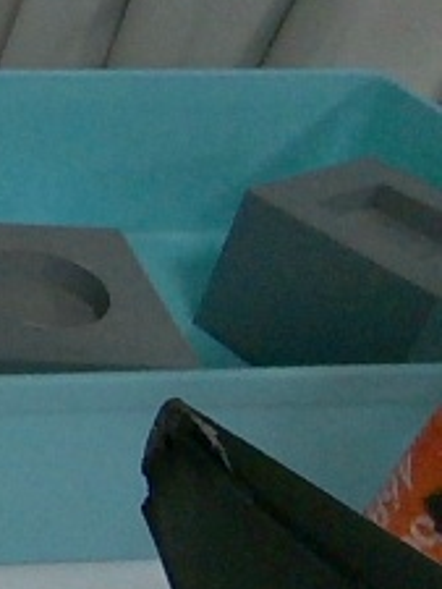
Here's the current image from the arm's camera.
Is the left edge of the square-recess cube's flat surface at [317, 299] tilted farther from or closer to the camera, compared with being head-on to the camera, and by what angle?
34° farther from the camera
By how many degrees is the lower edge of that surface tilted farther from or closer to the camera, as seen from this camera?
16° farther from the camera
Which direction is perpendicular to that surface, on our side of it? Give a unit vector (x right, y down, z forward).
(-0.60, 0.23, -0.77)
